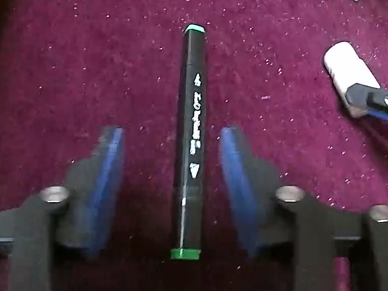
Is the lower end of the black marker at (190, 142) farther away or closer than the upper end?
closer
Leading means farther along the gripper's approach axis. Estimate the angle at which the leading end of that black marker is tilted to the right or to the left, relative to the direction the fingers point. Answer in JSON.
{"direction": "right", "degrees": 5}
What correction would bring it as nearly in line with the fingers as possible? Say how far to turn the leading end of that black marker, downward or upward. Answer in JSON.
{"turn": "down", "degrees": 34}
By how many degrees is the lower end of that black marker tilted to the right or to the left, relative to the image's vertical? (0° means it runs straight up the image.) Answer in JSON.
{"direction": "left", "degrees": 3}
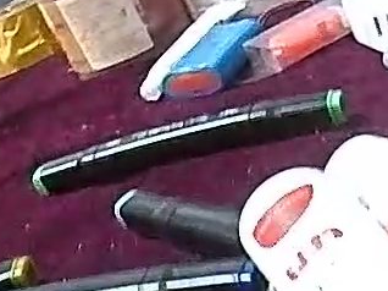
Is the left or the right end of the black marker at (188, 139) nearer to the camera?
the right end
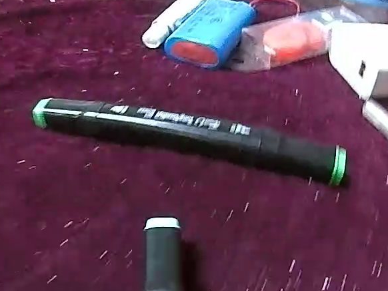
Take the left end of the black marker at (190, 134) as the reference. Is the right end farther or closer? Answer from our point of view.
closer
